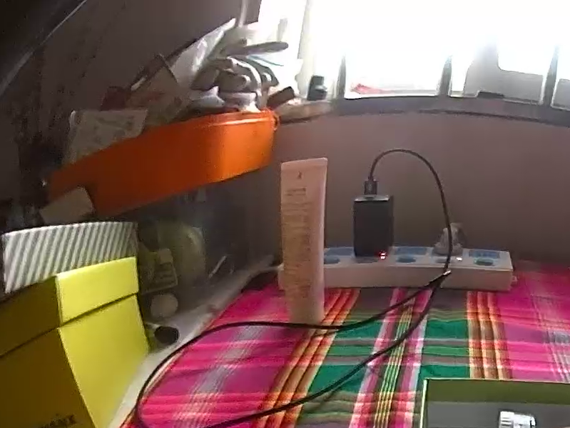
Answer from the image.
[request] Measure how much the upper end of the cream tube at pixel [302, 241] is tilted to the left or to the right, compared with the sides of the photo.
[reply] left by 2 degrees
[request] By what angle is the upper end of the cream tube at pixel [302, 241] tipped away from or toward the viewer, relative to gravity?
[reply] away by 6 degrees
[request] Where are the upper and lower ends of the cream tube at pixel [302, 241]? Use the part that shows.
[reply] [302, 159] and [307, 324]
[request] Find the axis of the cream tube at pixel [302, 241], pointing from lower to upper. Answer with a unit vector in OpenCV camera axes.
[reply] (-0.09, -0.99, -0.07)
